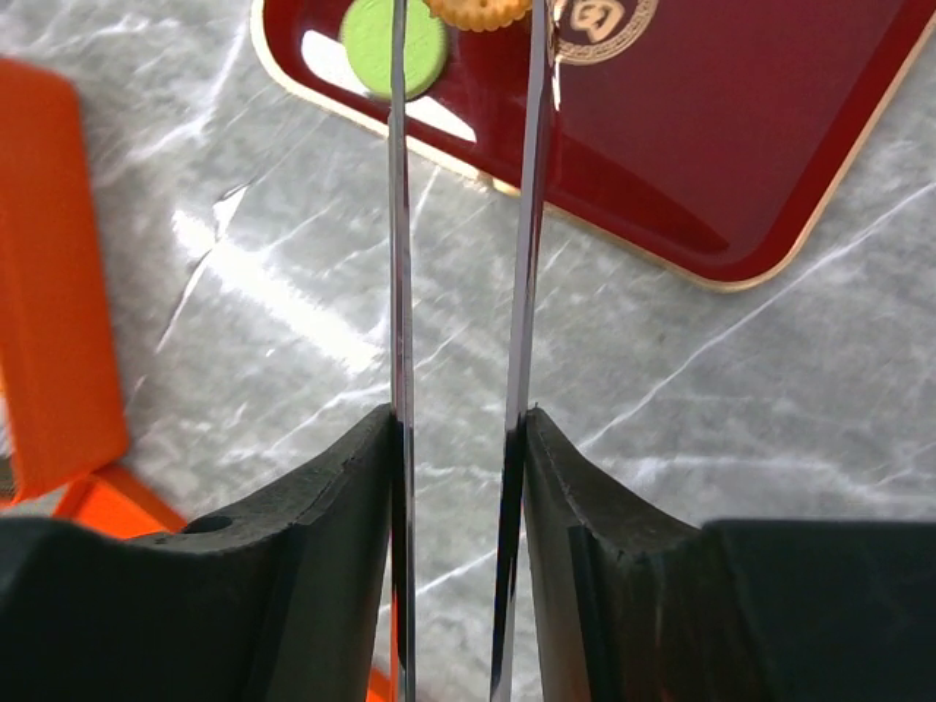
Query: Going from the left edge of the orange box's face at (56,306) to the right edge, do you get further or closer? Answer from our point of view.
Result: further
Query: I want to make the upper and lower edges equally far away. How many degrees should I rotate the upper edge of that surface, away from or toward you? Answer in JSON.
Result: {"turn": "toward", "degrees": 2}
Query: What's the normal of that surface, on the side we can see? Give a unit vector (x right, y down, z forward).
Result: x=0.98, y=0.00, z=-0.18
